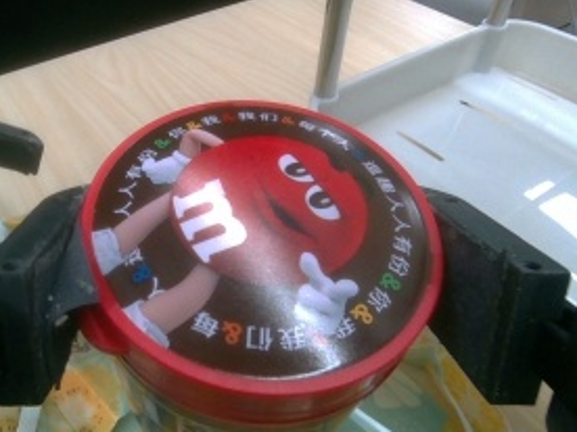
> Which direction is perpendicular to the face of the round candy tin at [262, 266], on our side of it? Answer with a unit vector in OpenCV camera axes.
(0.18, -0.58, -0.80)
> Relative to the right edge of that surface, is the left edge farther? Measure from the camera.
No
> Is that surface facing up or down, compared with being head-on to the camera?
Up
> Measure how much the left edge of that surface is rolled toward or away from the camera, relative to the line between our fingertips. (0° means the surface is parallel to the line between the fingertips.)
Toward the camera by 2°
